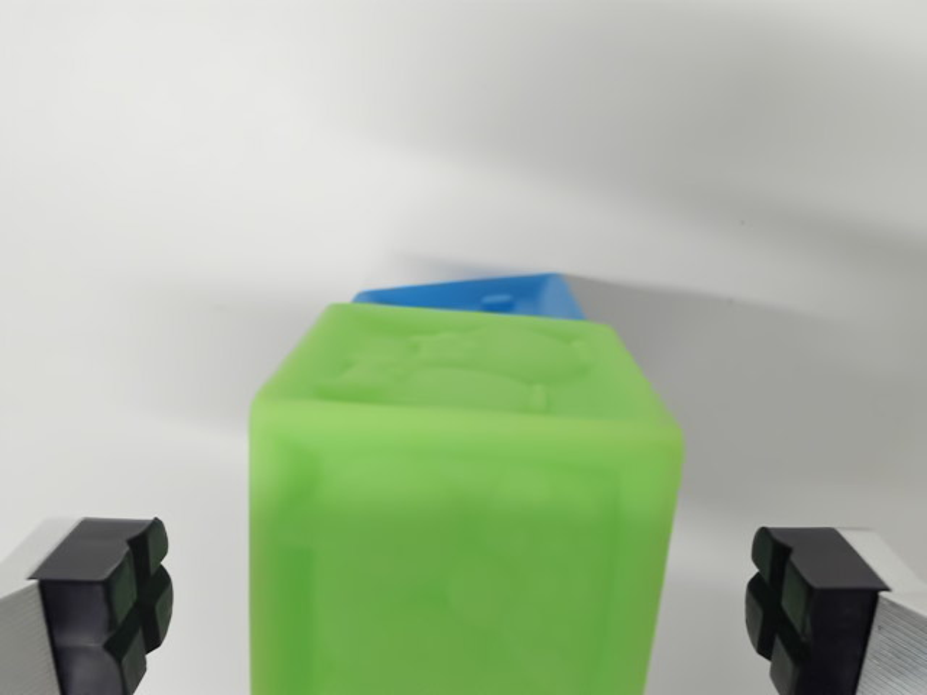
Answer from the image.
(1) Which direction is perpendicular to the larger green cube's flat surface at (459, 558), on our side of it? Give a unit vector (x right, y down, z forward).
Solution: (-0.04, 0.28, -0.96)
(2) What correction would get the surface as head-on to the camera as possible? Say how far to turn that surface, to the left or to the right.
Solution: turn it 3° right
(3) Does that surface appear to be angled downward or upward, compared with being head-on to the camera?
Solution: down
